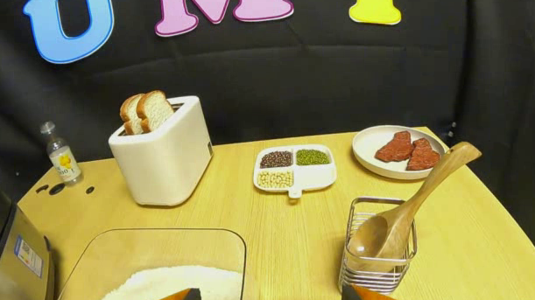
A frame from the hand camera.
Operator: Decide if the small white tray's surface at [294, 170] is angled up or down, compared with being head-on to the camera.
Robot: Up
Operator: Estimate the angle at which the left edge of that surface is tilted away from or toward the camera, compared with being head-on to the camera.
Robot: Away from the camera by 8°
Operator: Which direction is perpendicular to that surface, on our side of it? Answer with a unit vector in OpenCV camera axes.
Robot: (-0.14, -0.85, -0.51)
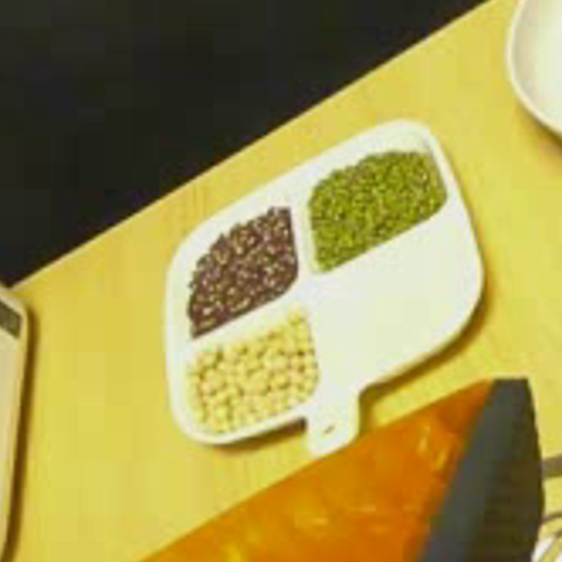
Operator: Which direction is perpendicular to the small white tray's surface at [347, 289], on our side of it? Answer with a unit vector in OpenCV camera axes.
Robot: (-0.61, -0.54, -0.58)
